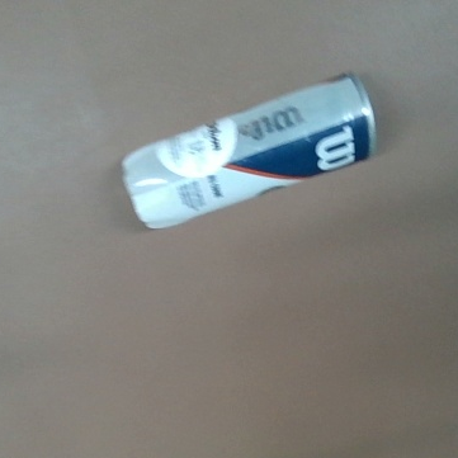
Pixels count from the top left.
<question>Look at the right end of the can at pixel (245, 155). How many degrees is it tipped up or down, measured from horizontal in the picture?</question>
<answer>21 degrees up</answer>
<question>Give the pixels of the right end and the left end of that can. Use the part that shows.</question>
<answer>(371, 106) and (130, 199)</answer>
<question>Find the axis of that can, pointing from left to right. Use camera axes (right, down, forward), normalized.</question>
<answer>[0.94, -0.34, -0.01]</answer>
